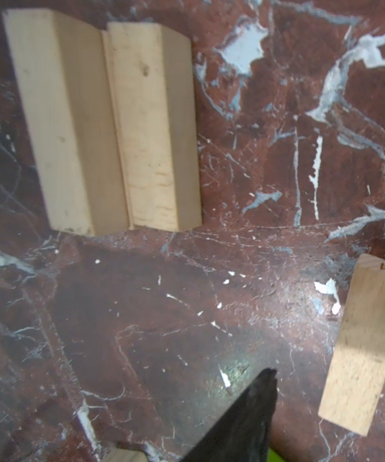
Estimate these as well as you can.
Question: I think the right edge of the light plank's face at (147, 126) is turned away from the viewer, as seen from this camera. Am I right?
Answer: no

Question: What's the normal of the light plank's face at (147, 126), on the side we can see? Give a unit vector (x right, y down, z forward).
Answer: [-0.67, 0.25, -0.70]

